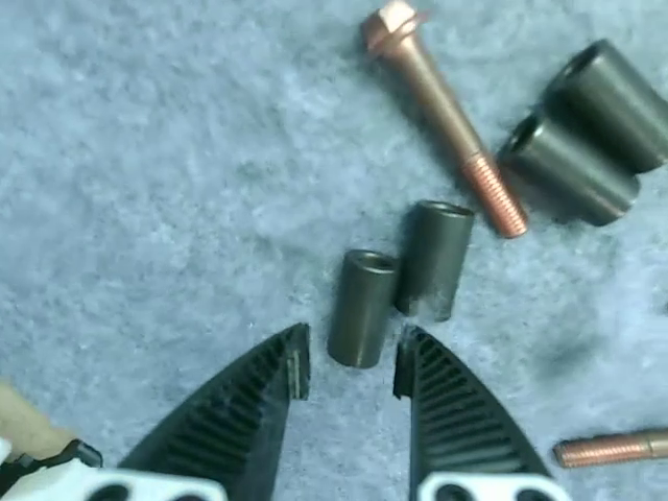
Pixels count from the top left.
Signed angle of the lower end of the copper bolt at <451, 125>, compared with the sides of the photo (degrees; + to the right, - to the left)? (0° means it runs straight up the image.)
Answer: 32
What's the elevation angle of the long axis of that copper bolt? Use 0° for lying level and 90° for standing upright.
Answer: 6°.
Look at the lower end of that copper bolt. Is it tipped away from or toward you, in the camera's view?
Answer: Away from me.
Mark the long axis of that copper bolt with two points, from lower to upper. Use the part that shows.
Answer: <520, 234> and <377, 9>
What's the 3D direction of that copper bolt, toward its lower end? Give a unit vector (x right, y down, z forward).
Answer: [0.60, 0.74, 0.29]
